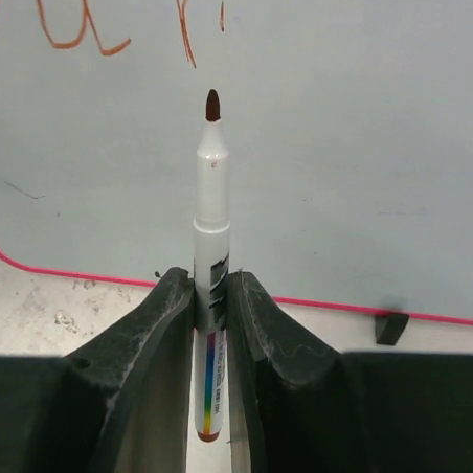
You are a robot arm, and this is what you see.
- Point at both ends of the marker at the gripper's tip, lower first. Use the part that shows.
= (x=208, y=441) and (x=213, y=89)
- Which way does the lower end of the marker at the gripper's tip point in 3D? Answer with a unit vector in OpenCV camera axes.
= x=-0.04, y=0.89, z=0.45
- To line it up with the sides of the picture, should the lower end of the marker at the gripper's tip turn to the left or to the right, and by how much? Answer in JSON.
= {"turn": "right", "degrees": 1}
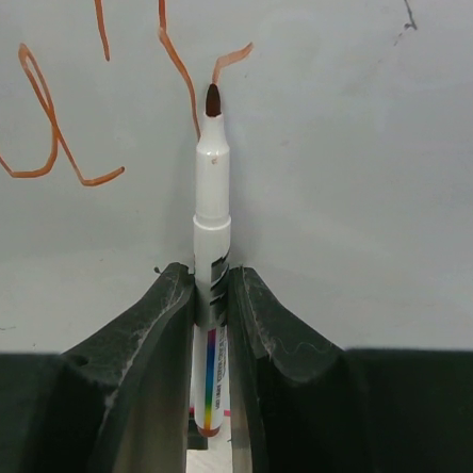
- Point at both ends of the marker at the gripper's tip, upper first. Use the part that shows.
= (x=213, y=84) and (x=208, y=436)
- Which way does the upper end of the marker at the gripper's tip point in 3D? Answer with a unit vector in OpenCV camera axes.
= x=0.04, y=-0.82, z=-0.56
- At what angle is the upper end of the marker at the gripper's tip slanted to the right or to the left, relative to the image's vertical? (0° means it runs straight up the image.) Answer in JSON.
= {"direction": "right", "degrees": 1}
